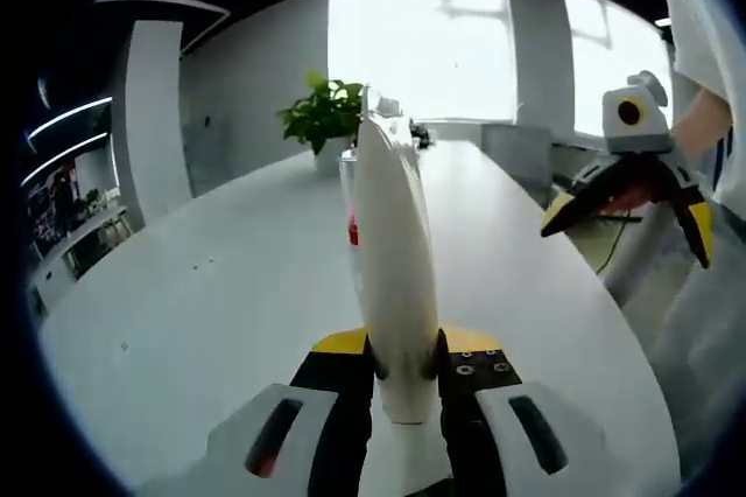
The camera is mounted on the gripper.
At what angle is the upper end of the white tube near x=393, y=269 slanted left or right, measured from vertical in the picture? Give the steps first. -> Ends: upper x=377, y=113; lower x=412, y=423
Result: 7 degrees left.
